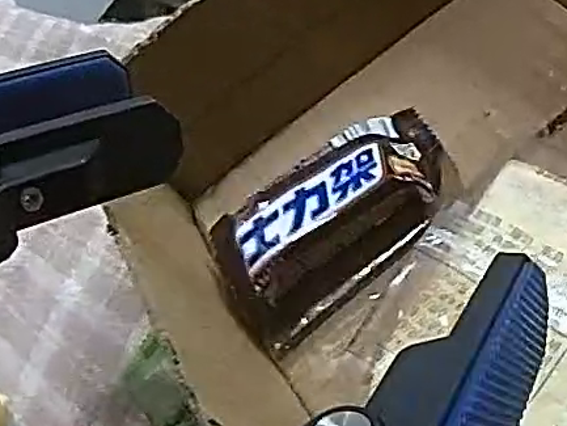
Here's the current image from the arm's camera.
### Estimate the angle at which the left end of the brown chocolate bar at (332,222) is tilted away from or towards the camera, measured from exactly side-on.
2° away.

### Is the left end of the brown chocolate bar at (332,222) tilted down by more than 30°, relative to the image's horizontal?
Yes.

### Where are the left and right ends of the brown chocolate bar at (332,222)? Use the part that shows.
(228,307) and (439,138)

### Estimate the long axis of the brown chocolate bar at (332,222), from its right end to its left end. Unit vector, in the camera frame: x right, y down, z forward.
(-0.79, 0.60, 0.07)

